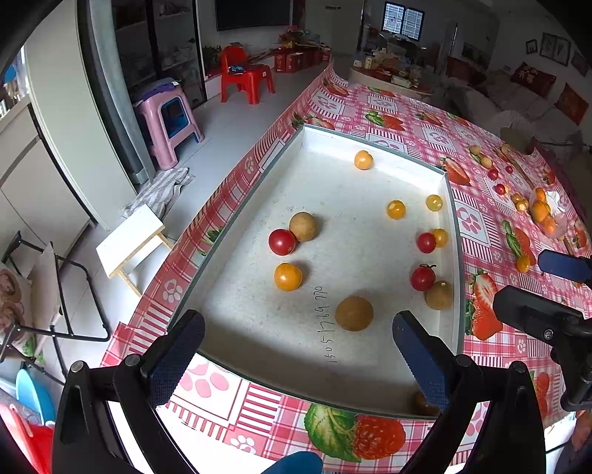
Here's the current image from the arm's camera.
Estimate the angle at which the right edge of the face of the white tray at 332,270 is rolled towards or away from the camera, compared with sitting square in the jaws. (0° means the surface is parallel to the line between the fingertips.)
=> Away from the camera by 3°.
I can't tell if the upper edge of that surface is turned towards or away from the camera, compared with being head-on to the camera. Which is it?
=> Away from the camera.
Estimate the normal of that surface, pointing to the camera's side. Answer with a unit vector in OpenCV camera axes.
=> x=0.06, y=-0.58, z=-0.81
